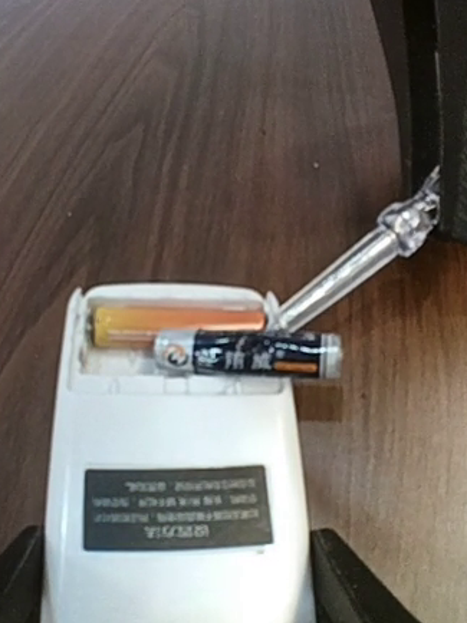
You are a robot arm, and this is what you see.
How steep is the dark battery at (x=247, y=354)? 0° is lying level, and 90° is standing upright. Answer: 1 degree
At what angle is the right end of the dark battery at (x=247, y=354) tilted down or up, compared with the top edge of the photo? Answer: 1 degree down
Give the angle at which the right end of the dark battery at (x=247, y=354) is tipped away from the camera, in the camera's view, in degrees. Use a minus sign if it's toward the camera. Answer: -7
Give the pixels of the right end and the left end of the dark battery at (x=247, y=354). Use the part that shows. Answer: (x=341, y=356) and (x=154, y=351)
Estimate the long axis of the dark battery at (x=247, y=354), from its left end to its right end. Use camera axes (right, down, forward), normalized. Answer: x=0.99, y=0.01, z=-0.15
